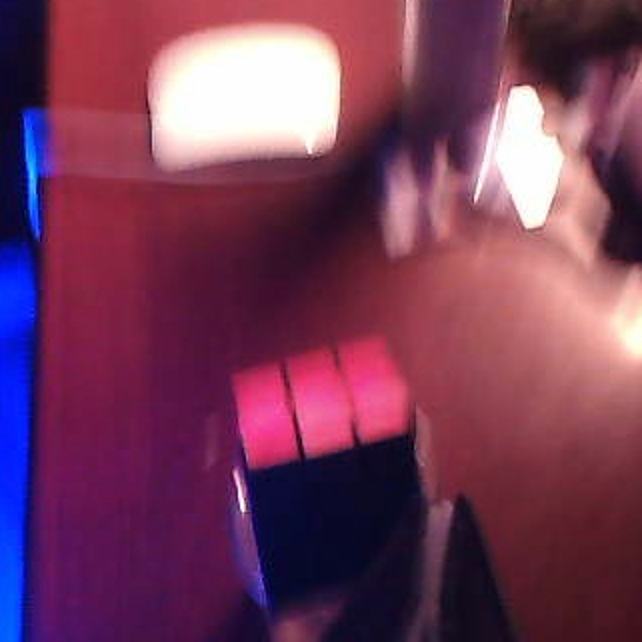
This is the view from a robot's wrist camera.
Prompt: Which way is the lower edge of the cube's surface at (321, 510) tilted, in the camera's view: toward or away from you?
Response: away

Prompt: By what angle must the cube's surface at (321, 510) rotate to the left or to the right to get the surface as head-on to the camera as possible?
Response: turn it 10 deg left

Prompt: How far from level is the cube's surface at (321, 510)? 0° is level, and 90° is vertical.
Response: 50 deg

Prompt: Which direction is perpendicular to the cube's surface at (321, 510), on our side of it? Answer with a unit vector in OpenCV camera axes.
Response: [0.15, 0.31, -0.94]

